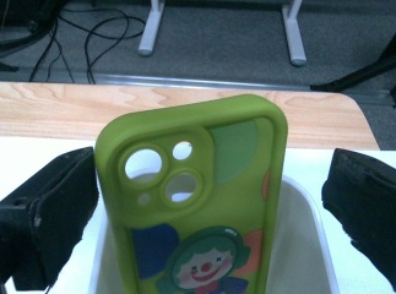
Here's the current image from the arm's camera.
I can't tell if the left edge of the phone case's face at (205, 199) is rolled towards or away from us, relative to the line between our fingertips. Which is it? Towards.
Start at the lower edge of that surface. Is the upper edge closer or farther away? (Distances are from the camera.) Closer.
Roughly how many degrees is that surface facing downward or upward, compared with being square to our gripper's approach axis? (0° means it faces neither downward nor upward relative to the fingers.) 5 deg down.
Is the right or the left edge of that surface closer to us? Left.
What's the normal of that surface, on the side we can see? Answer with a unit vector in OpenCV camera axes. [0.28, 0.38, -0.89]
